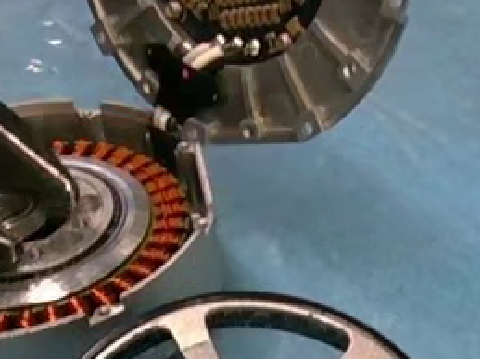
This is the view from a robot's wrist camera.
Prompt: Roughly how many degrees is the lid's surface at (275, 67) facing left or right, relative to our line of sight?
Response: left by 15 degrees

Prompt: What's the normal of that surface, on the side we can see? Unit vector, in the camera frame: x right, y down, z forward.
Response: [-0.29, 0.04, -0.95]

